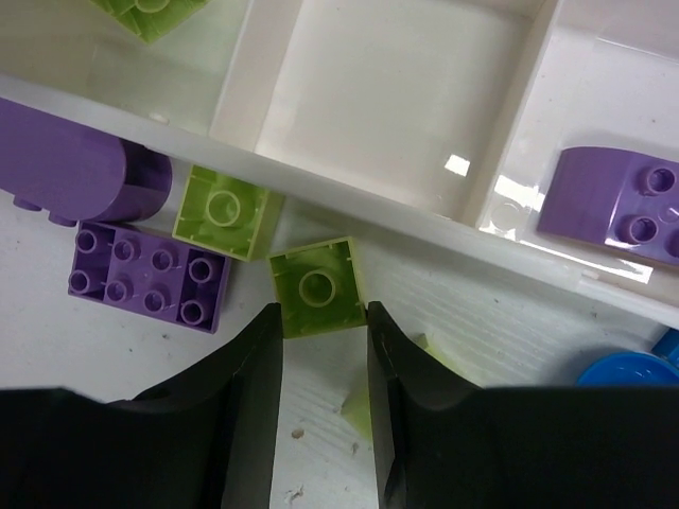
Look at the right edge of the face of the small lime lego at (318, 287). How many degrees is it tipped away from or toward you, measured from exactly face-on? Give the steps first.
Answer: Normal (right, down, forward): [-0.11, -0.07, -0.99]
Result: toward me by 9°
